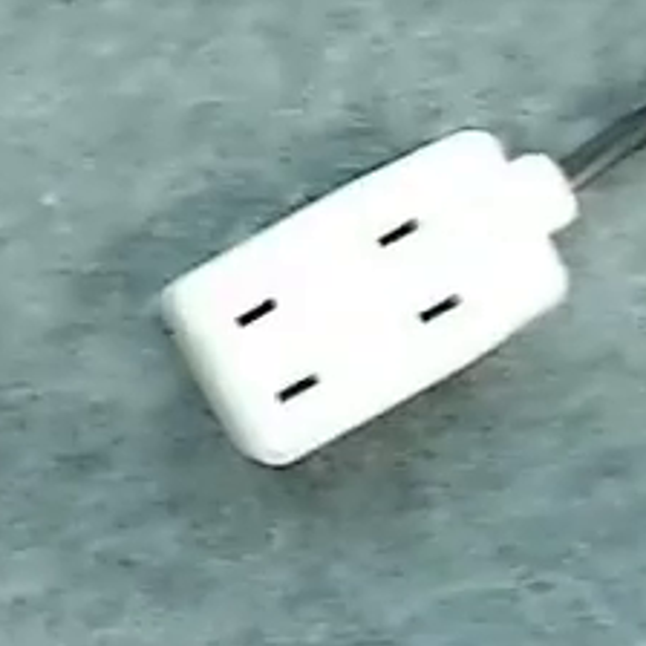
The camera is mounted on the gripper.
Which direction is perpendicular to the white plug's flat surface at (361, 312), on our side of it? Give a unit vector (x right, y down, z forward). (0.22, -0.01, -0.97)
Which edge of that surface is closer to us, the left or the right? The left edge
